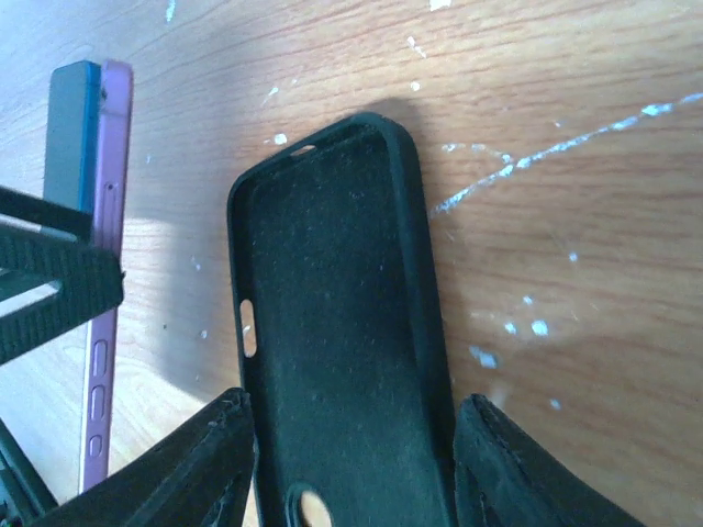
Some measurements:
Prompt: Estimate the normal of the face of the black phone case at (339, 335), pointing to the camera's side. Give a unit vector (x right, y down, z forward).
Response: [-0.66, 0.02, -0.75]

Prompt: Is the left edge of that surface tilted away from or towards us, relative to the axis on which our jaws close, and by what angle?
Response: 40° away

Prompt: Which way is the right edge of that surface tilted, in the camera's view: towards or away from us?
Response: towards

